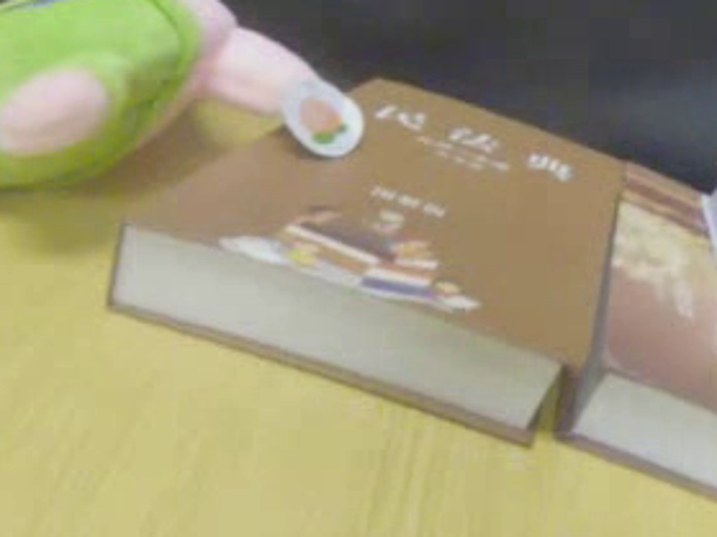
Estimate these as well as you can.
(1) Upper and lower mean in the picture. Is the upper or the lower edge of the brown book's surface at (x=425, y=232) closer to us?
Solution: lower
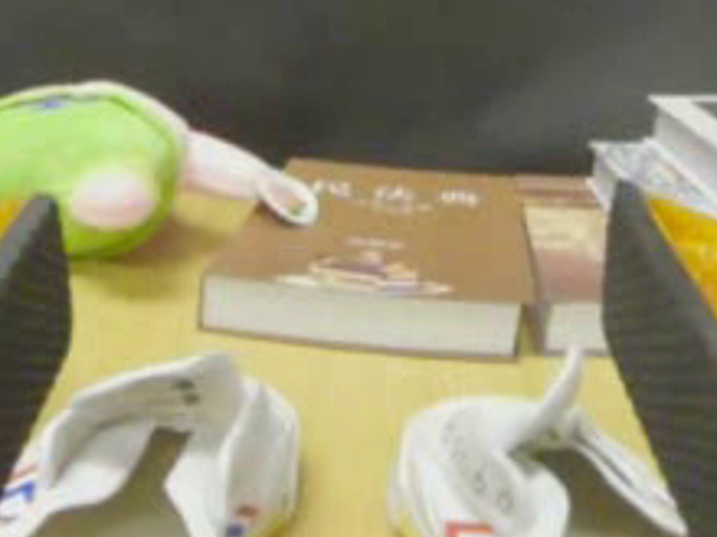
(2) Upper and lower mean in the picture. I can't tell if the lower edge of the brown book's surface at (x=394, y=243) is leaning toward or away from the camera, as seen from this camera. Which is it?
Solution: toward
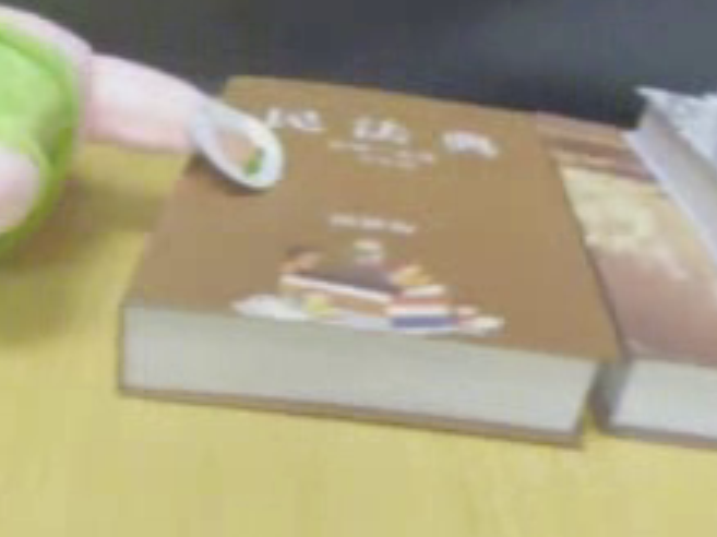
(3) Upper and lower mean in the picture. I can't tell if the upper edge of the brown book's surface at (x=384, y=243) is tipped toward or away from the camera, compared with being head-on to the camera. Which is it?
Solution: away
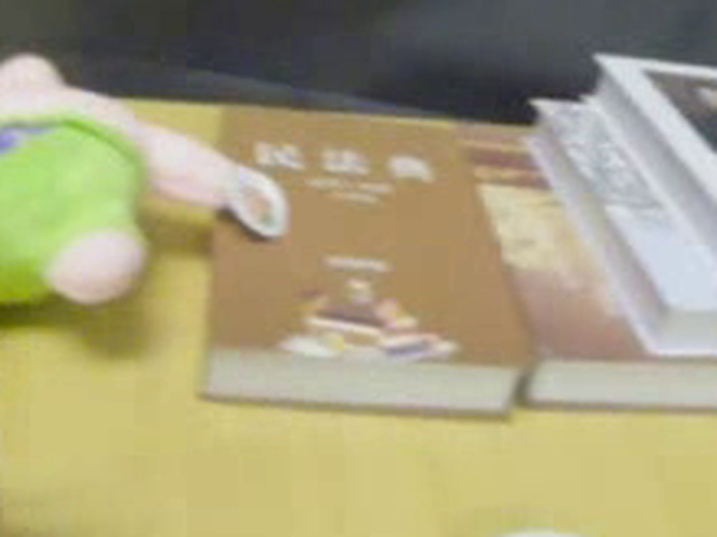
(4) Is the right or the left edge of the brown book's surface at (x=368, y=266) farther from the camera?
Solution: right
